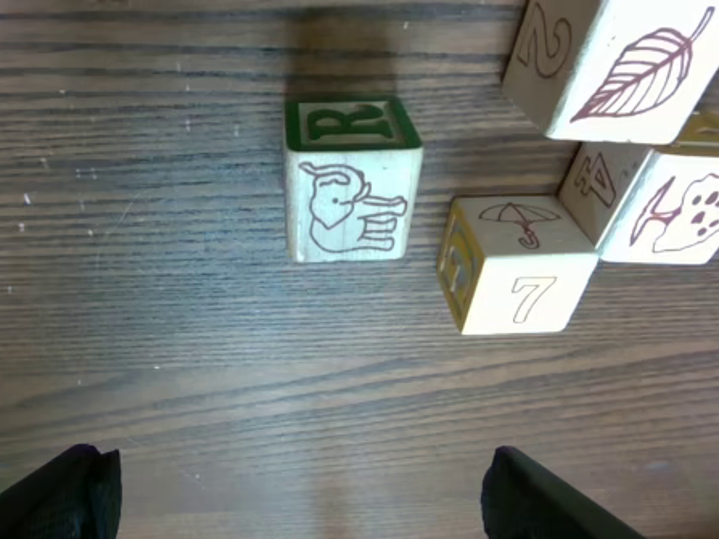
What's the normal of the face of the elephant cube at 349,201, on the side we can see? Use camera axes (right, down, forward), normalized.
x=0.13, y=0.62, z=-0.77
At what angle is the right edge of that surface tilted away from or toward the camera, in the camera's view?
Away by 8°
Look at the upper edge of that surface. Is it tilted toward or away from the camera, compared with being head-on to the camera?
Toward
